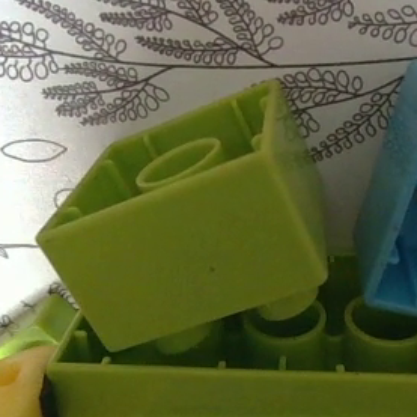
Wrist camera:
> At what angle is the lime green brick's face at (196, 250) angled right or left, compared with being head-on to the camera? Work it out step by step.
Normal (right, down, forward): (-0.15, 0.44, -0.88)
Result: 11 degrees left
